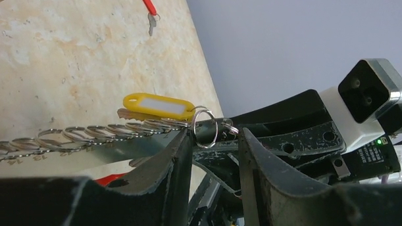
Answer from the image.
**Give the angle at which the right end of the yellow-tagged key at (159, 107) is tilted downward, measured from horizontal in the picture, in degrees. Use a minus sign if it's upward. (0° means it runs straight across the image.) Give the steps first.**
Ends: right (194, 114); left (123, 99)
Result: 12

